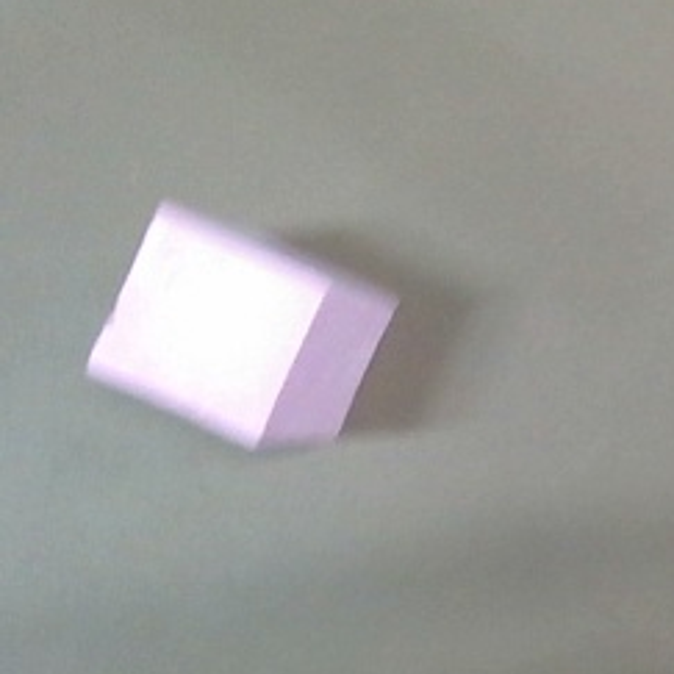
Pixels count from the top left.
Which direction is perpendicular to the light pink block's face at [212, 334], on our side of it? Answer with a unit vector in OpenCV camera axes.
(-0.42, -0.05, -0.91)
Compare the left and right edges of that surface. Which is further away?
The left edge
